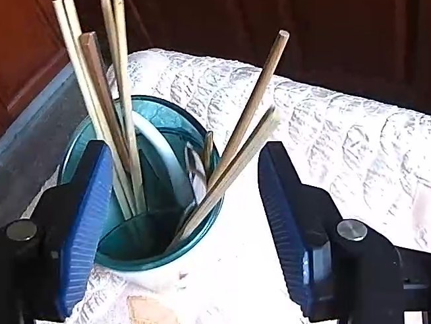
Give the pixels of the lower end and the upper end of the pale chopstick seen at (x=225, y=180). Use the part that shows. (x=170, y=249) and (x=278, y=109)
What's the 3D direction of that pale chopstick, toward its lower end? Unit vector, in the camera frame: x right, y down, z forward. [-0.51, 0.71, 0.49]
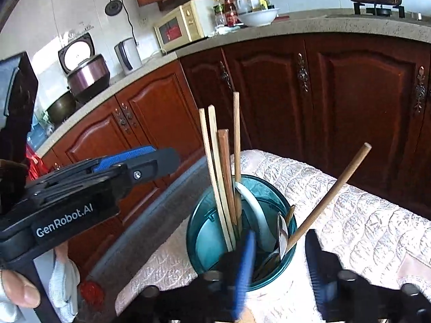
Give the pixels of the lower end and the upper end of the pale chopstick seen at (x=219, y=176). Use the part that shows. (x=233, y=247) and (x=210, y=105)
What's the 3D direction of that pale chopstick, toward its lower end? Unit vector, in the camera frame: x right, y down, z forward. [0.16, 0.97, 0.19]
